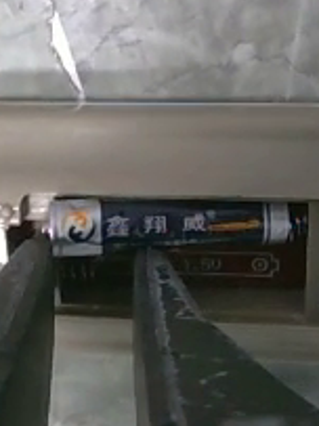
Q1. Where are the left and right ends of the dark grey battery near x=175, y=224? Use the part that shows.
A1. x=47, y=228 and x=305, y=219

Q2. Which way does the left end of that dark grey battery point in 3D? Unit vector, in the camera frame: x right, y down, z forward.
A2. x=-0.99, y=0.04, z=0.13

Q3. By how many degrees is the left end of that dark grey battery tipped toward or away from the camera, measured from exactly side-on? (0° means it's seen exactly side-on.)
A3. away from the camera by 7°

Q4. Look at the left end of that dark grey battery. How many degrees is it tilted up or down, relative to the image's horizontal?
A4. down by 2°

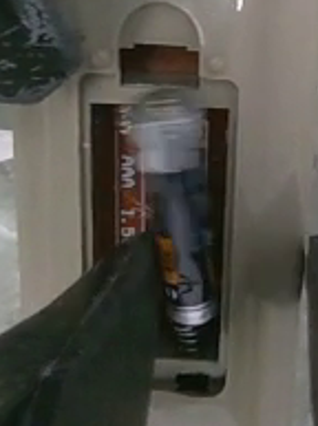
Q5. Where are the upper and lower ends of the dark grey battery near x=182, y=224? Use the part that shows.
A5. x=164, y=90 and x=199, y=361

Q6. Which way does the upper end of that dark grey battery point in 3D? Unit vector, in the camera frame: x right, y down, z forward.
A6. x=-0.13, y=-0.90, z=-0.42

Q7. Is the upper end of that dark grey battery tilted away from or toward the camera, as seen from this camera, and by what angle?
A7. toward the camera by 26°

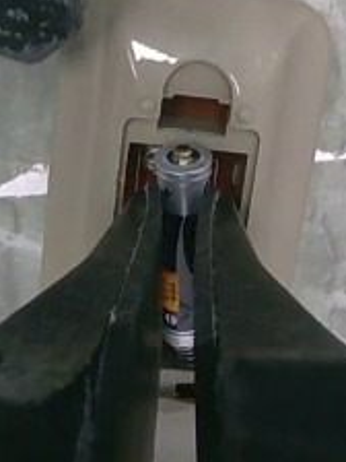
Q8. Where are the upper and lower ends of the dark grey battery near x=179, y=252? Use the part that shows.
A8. x=184, y=145 and x=174, y=363

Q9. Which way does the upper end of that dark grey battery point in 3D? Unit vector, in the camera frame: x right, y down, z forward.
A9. x=0.03, y=-0.86, z=-0.50

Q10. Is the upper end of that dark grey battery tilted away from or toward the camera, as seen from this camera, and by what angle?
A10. toward the camera by 32°

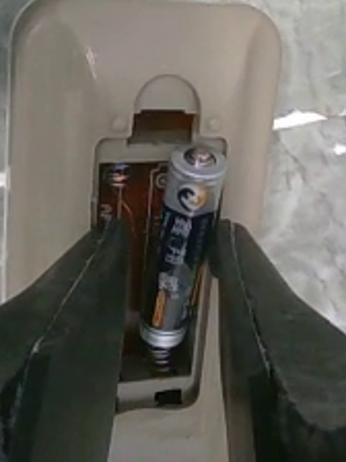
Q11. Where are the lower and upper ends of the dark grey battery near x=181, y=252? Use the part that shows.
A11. x=158, y=363 and x=203, y=145

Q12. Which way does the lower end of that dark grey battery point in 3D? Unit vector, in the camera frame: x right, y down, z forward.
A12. x=-0.17, y=0.84, z=0.51

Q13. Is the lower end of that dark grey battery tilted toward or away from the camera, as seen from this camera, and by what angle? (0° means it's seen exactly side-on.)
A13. away from the camera by 33°

